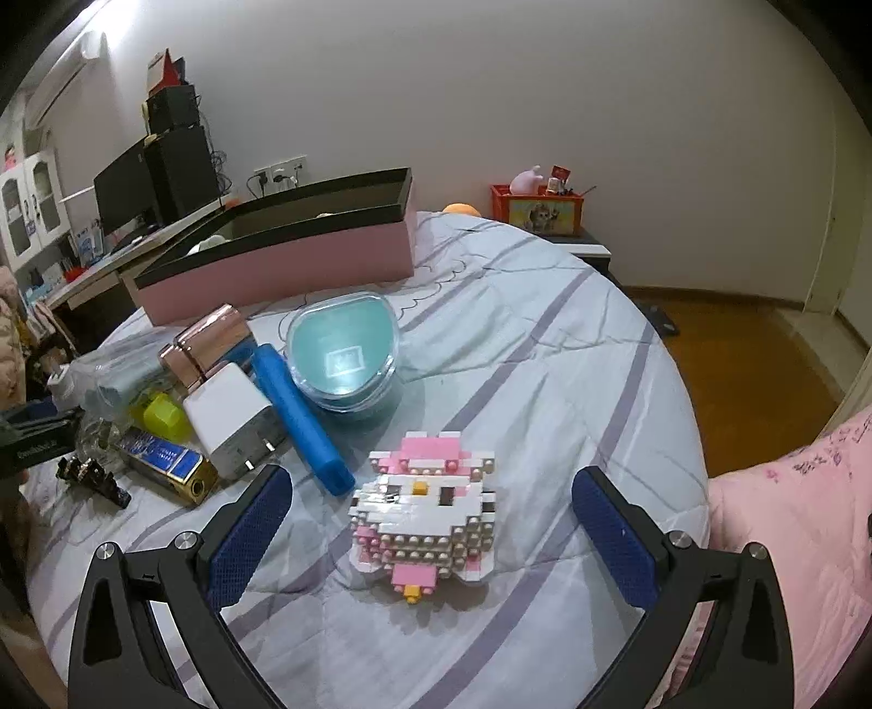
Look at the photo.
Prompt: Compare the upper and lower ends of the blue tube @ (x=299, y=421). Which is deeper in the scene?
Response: upper

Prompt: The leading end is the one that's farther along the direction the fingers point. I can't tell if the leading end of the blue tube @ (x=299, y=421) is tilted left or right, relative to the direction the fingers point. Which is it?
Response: left

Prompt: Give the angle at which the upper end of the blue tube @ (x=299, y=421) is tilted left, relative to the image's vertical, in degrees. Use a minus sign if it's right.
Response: 31

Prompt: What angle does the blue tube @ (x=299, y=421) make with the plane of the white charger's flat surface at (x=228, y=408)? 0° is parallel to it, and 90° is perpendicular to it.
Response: 1 degree

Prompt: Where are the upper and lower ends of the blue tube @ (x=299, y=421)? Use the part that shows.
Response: (x=258, y=346) and (x=345, y=493)

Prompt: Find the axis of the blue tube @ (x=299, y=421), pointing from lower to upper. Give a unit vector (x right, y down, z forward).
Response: x=-0.63, y=-0.48, z=0.61

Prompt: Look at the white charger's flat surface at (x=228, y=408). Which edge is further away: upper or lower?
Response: upper

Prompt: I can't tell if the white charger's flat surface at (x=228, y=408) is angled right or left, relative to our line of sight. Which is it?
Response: left

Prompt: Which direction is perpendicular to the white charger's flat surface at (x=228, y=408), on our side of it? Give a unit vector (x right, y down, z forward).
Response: x=-0.07, y=-0.76, z=-0.65

